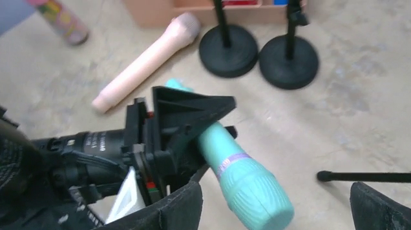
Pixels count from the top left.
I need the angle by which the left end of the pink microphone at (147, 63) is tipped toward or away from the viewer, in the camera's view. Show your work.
Ends: left (97, 109); right (197, 18)
Axis, right to left (right, down, forward): [-0.71, 0.71, -0.07]
Result: 3° toward
